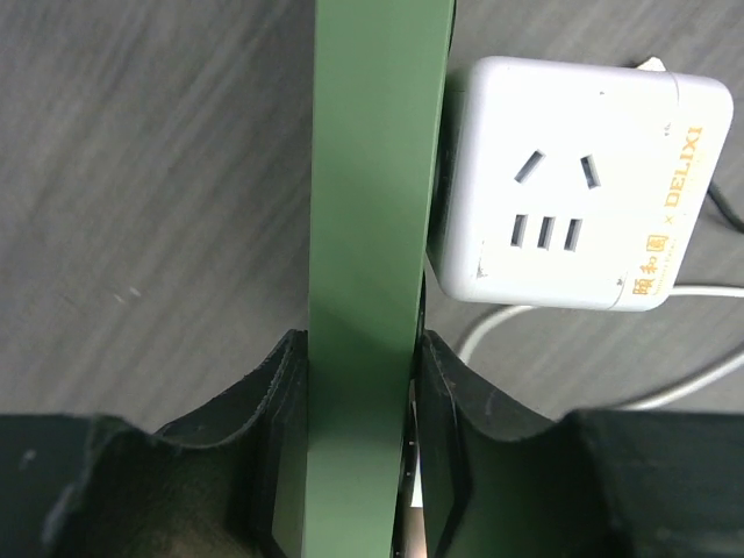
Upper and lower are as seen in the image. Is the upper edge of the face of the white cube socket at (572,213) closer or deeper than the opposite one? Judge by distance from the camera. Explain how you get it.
Normal (right, down, forward): [-0.01, 0.35, -0.94]
Result: Closer

